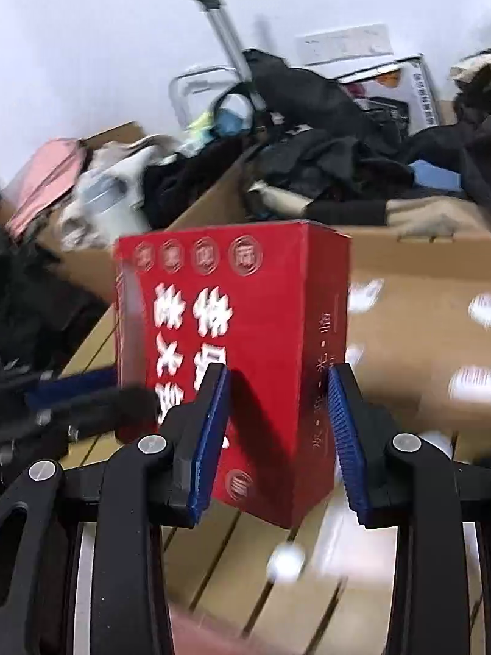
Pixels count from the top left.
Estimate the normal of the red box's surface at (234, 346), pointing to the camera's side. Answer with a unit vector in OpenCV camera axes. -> (-0.64, 0.13, -0.76)
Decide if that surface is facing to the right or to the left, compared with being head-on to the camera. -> to the left
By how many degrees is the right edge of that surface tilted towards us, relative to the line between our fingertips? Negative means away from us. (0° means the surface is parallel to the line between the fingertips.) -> 35
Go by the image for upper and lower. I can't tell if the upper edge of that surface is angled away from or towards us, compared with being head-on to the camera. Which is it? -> towards us
